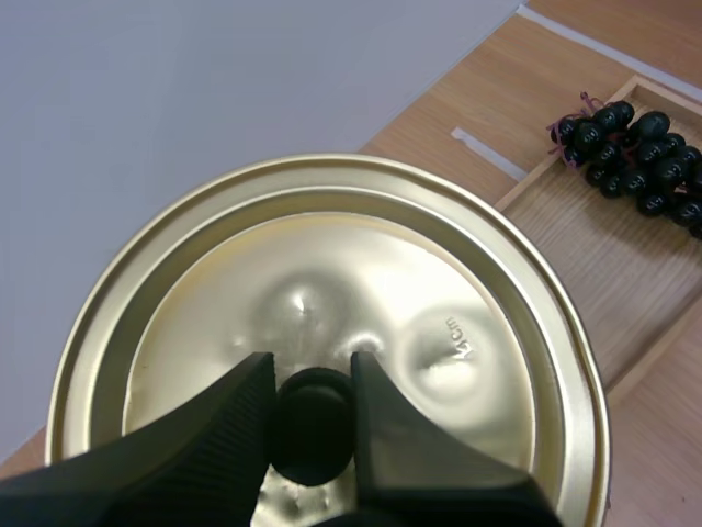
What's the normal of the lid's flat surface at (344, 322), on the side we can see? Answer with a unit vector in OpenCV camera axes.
(-0.09, -0.16, -0.98)
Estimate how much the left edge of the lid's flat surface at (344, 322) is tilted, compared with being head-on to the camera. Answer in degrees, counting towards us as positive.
-6
